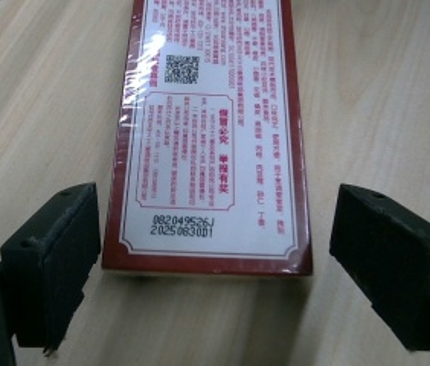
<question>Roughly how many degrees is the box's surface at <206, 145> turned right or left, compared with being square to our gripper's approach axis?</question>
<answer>1 degree right</answer>
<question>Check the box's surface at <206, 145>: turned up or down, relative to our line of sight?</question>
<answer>up</answer>
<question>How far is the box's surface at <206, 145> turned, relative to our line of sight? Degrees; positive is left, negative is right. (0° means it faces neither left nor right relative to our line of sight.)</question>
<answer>-4</answer>
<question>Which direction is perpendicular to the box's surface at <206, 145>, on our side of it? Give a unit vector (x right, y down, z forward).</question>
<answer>[0.09, -0.32, -0.94]</answer>
